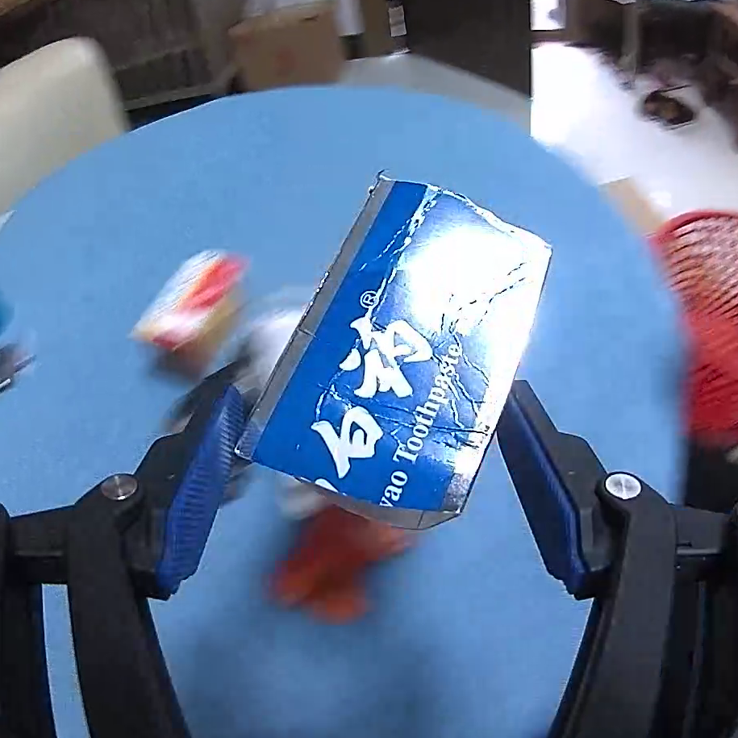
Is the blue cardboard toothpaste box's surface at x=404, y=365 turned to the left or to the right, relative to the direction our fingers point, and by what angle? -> To the left by 2°
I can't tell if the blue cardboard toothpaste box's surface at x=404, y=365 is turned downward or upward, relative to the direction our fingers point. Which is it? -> Upward
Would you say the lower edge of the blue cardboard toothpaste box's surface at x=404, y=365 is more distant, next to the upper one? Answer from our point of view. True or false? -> False
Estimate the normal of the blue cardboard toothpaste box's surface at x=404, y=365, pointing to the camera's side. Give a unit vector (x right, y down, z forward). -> (0.00, -0.24, -0.97)
